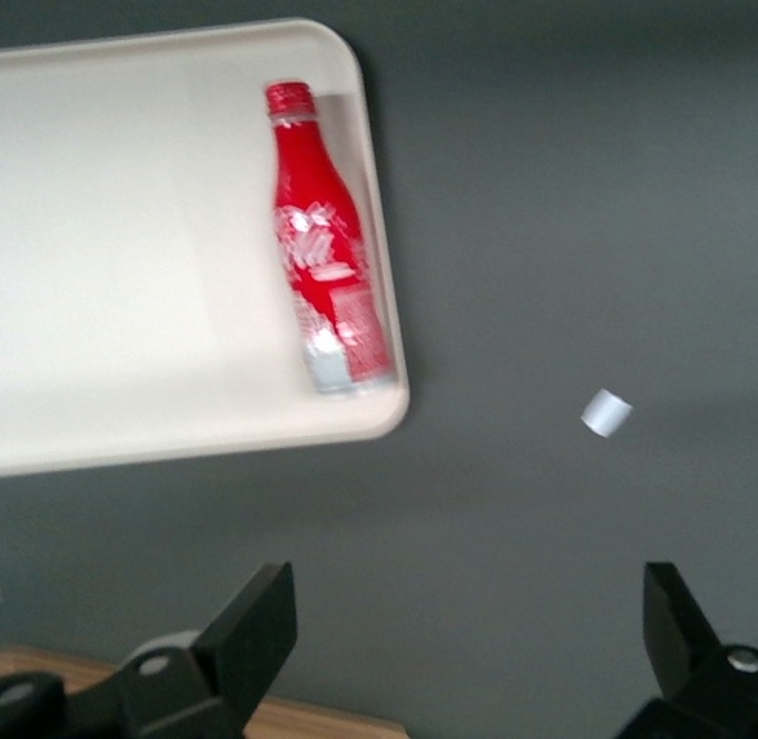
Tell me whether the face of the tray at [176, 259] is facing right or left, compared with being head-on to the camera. left
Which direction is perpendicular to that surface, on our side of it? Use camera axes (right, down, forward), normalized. x=-0.18, y=0.21, z=-0.96
